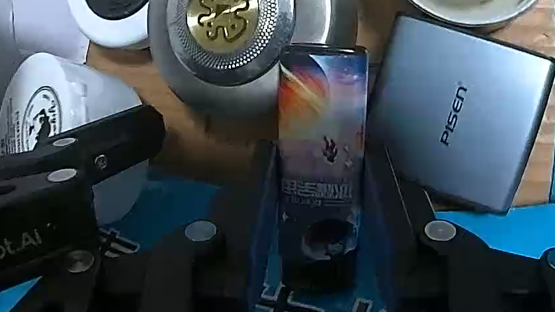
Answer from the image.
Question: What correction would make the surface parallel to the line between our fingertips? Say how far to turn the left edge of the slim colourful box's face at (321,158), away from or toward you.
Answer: turn it 5° toward me

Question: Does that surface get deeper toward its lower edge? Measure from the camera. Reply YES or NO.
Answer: YES

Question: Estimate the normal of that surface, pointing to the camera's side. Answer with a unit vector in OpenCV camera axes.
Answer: (-0.19, 0.33, -0.93)

